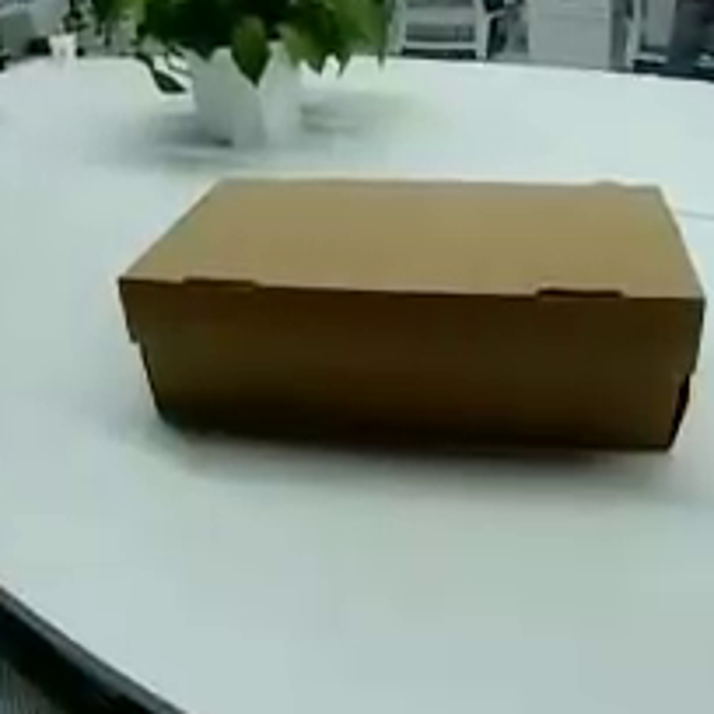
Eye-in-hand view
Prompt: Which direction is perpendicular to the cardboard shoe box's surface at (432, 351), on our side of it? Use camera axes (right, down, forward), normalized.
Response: (-0.22, 0.56, -0.80)

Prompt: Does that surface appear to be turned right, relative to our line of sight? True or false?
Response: false

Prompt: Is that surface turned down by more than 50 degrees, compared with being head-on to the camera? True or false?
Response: false

